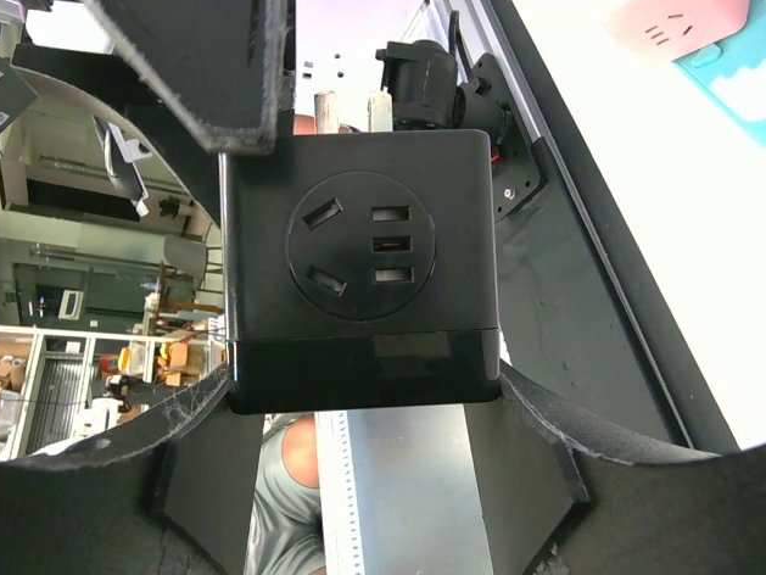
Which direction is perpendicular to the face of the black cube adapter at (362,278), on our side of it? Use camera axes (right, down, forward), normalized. (0.08, 0.04, -1.00)
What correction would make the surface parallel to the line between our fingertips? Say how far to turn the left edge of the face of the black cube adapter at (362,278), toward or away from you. turn it away from me by 3 deg
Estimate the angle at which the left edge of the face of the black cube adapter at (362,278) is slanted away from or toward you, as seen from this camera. toward by 2 deg
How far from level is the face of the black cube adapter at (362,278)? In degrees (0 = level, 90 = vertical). 67 deg
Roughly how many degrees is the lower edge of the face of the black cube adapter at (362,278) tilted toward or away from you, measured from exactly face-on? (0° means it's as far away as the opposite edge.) away by 1 deg
